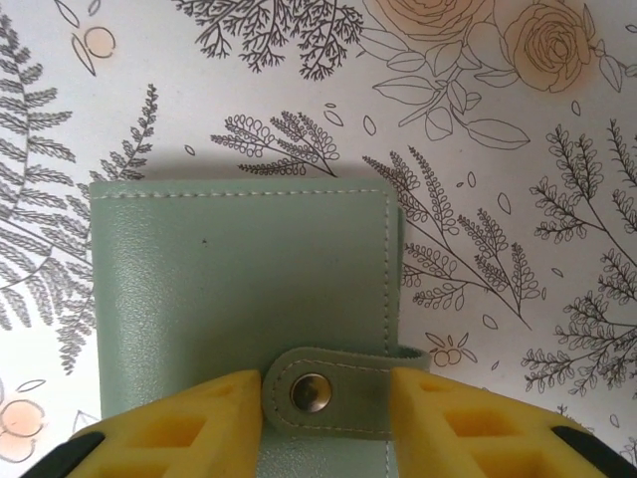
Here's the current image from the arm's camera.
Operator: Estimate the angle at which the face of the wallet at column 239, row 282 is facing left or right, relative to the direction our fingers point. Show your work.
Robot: Normal (right, down, forward): (0.10, 0.09, -0.99)
Fingers: (0.00, -0.42, 0.91)
Result: right by 6 deg
